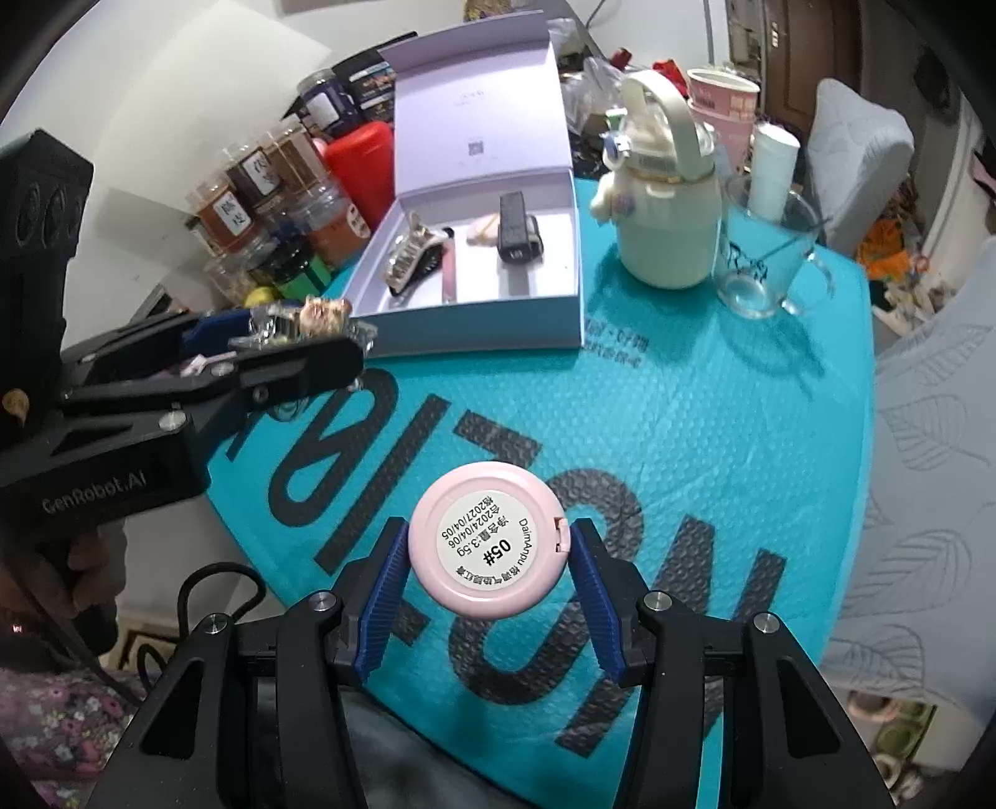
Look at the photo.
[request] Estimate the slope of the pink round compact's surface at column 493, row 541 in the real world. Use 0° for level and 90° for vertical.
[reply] 10 deg.
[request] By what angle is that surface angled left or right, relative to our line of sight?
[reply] Left by 6 deg.
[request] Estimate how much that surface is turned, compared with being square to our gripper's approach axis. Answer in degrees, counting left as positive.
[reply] 8
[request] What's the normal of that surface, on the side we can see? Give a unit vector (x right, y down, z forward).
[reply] x=-0.09, y=-0.42, z=-0.91
